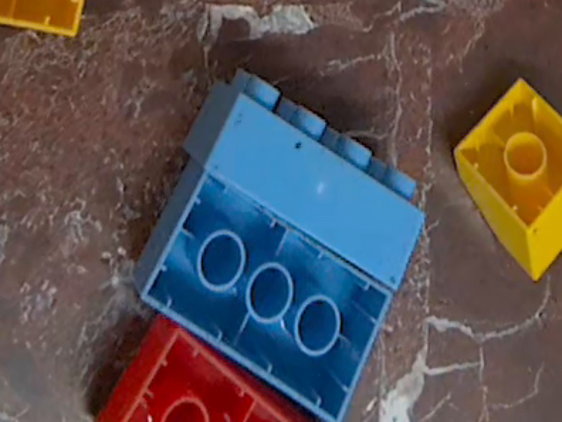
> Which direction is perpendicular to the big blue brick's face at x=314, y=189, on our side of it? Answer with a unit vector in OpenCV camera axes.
x=0.29, y=0.19, z=-0.94
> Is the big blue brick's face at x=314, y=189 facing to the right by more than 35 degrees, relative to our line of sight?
No
